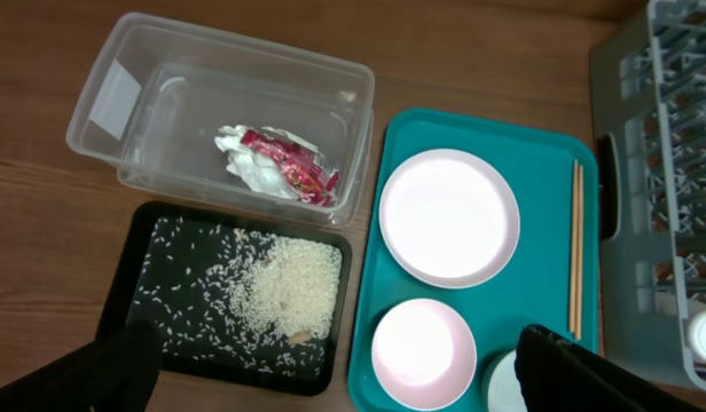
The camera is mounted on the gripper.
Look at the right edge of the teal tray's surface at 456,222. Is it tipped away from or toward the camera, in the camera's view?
away from the camera
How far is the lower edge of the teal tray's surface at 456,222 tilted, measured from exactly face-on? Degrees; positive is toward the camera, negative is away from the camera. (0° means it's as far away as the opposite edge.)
12
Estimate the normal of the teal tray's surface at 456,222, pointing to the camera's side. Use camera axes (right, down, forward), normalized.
[0.11, -0.23, -0.97]
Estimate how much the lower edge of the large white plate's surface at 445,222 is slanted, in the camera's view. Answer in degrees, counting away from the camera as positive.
-11
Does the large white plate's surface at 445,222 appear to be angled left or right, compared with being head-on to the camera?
right
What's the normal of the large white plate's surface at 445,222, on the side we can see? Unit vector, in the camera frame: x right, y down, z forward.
[0.07, -0.22, -0.97]
